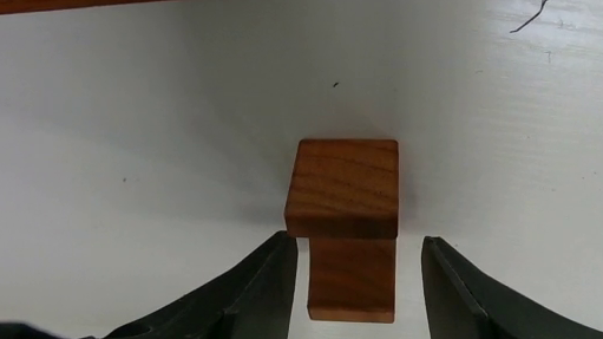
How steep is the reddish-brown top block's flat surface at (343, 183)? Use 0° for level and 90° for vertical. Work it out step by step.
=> Normal (right, down, forward): [-0.15, -0.58, -0.80]
Up: [-0.15, 0.72, -0.68]
Result: 82°
